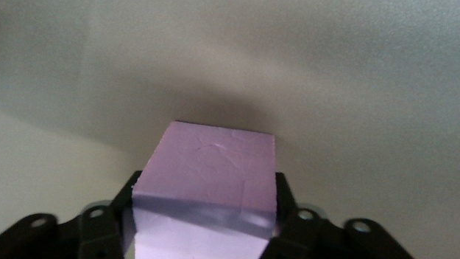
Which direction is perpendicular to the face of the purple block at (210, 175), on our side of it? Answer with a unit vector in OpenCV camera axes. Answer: [0.11, -0.85, -0.52]
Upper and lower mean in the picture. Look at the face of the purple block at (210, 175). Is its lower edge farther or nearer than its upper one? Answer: nearer
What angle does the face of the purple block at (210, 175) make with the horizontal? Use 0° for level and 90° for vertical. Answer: 88 degrees
